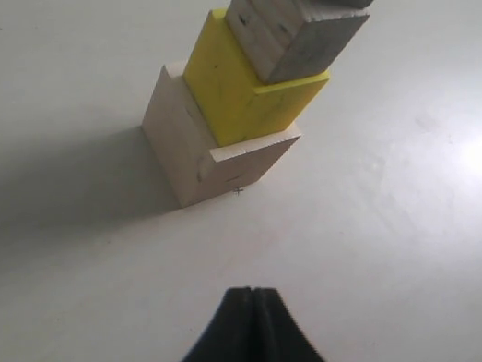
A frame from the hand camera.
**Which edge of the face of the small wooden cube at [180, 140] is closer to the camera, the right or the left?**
right

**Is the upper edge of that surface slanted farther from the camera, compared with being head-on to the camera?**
no

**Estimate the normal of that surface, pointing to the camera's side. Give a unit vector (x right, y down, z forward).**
x=-0.80, y=0.28, z=-0.53

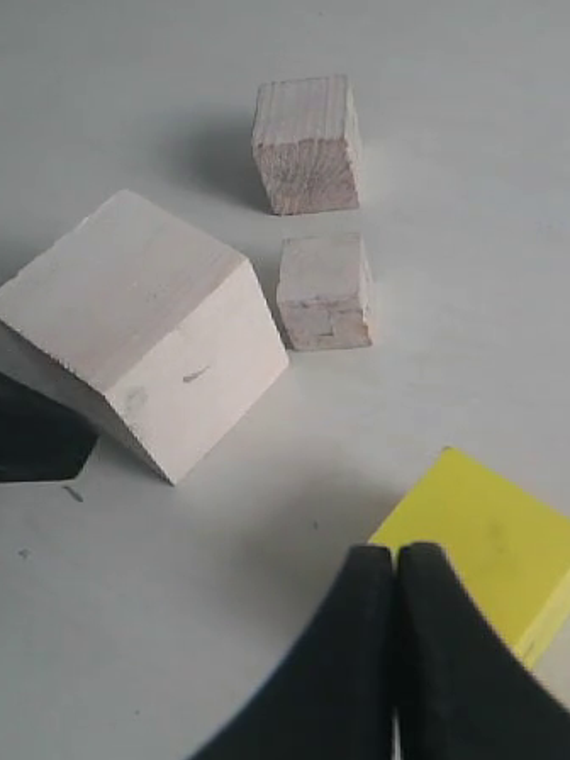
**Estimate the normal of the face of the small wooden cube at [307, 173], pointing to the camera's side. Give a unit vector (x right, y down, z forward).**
x=-0.07, y=0.84, z=-0.54

